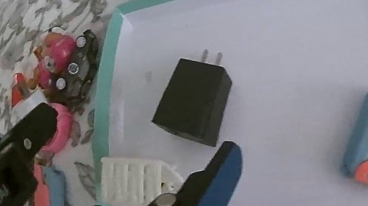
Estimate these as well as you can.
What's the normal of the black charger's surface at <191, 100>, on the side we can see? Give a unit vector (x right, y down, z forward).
[-0.40, -0.36, -0.84]
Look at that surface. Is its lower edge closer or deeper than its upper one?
Closer.
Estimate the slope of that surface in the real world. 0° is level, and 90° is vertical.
4 degrees.
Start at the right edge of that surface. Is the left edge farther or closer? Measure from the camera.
Farther.
